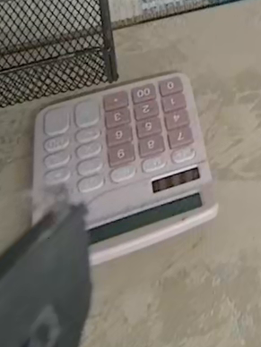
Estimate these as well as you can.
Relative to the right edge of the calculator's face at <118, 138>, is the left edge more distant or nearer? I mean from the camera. more distant
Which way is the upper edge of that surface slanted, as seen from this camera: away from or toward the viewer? away
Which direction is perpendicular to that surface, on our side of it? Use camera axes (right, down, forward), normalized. x=-0.13, y=-0.62, z=-0.77
